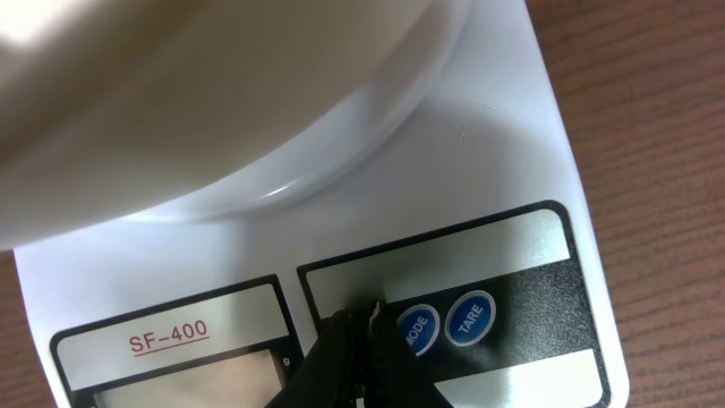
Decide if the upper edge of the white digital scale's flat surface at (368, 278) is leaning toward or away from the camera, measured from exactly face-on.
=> Toward the camera.
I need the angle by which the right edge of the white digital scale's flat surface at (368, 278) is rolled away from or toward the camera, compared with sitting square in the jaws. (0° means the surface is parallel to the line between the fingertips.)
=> 4° toward the camera.
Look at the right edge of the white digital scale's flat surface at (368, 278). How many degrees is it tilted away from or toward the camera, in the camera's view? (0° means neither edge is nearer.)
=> 4° toward the camera.
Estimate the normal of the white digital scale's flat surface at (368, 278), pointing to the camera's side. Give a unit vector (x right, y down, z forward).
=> (-0.08, 0.08, -0.99)
